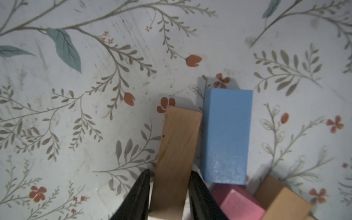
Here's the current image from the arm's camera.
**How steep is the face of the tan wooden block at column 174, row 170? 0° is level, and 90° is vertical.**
3°

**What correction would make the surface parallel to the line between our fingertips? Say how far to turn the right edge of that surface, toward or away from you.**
Turn it 2° toward me

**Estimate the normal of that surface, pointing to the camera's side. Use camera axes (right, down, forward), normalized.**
(0.07, 0.05, -1.00)

